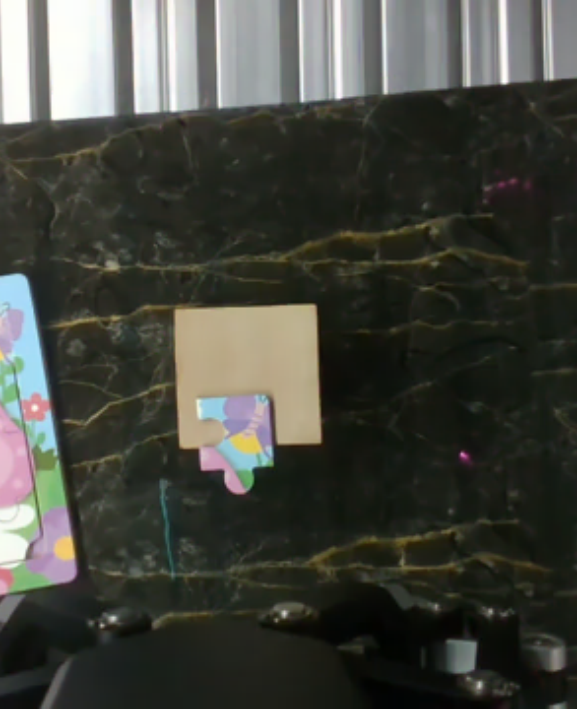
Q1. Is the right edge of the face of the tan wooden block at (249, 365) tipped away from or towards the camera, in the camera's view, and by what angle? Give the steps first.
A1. Normal (right, down, forward): [0.11, 0.02, -0.99]
Result: 4 deg away

